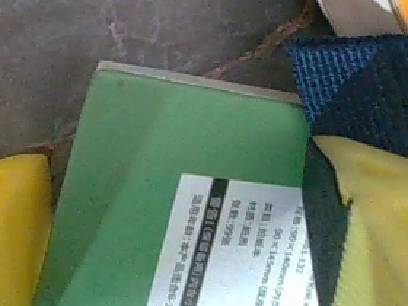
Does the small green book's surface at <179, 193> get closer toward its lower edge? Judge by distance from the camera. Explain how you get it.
Normal (right, down, forward): [0.29, 0.34, -0.89]
Result: No

